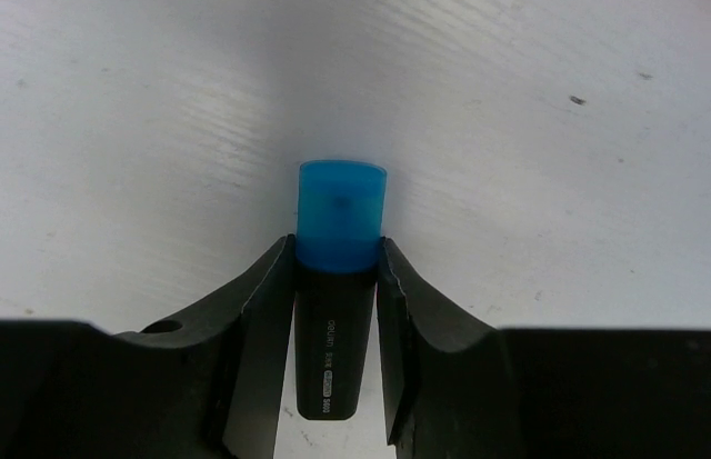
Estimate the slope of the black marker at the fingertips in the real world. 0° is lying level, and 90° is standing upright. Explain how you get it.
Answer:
Ends: lower [325, 420]; upper [346, 161]
Axis, upper to lower (right, down, forward): x=-0.09, y=0.91, z=0.41
Up: x=0.04, y=0.48, z=-0.88
Result: 4 degrees
